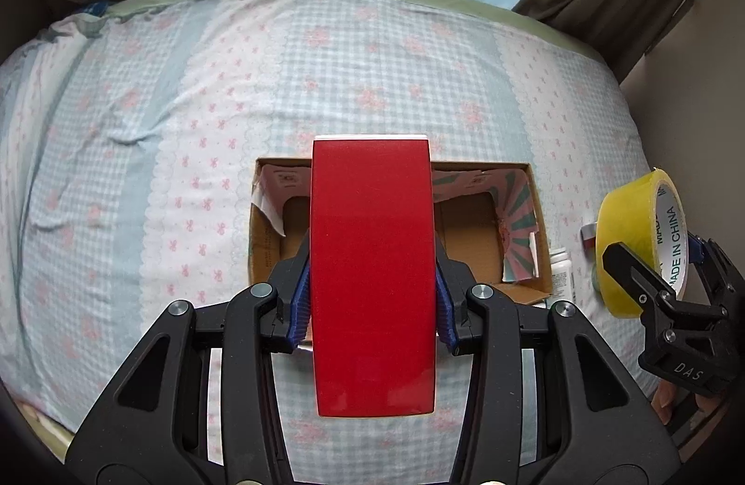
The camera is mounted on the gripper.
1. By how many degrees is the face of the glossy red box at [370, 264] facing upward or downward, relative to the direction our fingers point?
31 degrees up
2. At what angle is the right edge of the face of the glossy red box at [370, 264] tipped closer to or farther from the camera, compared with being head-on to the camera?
0 degrees
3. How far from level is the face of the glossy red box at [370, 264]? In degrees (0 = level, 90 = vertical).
10 degrees
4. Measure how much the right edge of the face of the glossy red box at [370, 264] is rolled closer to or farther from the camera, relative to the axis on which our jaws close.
0 degrees
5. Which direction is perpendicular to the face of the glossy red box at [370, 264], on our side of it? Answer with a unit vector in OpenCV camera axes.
x=0.01, y=0.00, z=-1.00
